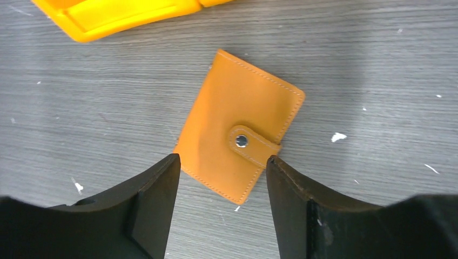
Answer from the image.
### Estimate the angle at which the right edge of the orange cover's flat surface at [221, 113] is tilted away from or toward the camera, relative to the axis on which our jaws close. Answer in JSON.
{"direction": "toward", "degrees": 18}

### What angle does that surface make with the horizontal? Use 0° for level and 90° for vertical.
1°.

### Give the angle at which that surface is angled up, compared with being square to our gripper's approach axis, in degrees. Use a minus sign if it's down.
42

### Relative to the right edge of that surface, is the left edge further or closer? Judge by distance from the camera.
Further.

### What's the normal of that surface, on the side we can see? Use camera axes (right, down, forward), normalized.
[-0.29, 0.13, -0.95]

